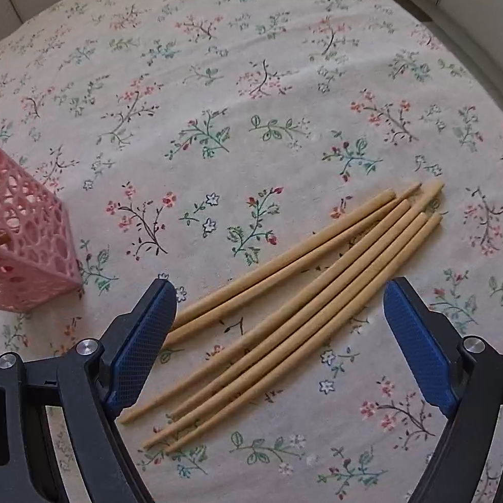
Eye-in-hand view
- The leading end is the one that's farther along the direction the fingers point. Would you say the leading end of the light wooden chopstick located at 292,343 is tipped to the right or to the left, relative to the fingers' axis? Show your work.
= Ends: right 425,215; left 144,447
Axis, left to right (right, down, forward): [0.78, -0.62, 0.10]
Fingers: [0.08, -0.42, 0.90]
Result: right
